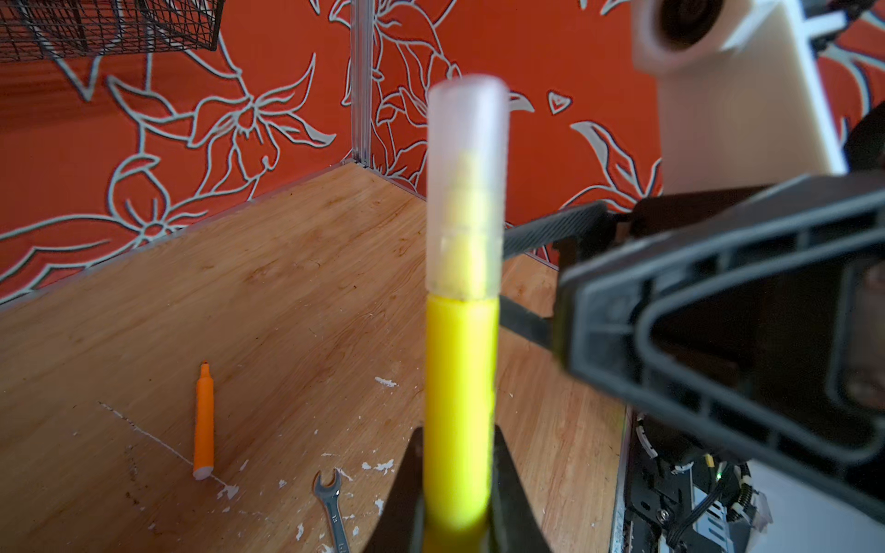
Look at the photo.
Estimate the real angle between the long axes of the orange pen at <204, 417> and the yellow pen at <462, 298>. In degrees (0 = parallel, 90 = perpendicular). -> 56 degrees
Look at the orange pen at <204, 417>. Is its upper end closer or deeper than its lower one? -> deeper
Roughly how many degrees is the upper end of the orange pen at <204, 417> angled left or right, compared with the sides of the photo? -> right by 1 degree
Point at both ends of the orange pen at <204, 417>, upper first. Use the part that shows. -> <205, 361> and <203, 479>
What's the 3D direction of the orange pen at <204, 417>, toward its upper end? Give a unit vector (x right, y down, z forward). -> (-0.44, -0.68, 0.59)
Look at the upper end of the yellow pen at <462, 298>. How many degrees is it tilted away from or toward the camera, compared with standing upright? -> away from the camera by 30 degrees
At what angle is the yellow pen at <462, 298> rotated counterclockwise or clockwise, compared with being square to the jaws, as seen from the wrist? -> clockwise by 1 degree
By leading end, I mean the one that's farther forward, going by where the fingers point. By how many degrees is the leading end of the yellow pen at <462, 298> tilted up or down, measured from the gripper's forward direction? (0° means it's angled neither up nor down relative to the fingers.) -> up by 72 degrees
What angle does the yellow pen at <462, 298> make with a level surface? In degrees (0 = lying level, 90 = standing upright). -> 55 degrees
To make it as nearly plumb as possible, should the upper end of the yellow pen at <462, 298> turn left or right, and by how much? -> turn it right by 21 degrees
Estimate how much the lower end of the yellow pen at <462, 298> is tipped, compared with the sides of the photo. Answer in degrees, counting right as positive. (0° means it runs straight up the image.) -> -1
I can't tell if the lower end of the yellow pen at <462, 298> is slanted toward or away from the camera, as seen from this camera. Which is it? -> away from the camera
